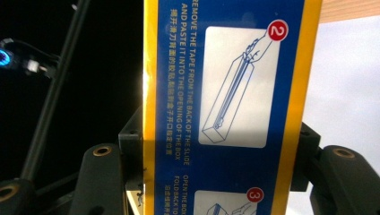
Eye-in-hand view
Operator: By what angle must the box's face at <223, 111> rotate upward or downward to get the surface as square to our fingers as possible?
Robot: turn it 6 deg downward
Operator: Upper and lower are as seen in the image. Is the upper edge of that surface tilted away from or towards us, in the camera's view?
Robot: towards us
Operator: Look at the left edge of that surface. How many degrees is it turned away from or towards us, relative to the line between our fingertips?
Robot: 1 deg away from us
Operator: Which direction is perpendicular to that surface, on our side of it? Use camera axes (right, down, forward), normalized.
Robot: (-0.01, 0.21, -0.98)
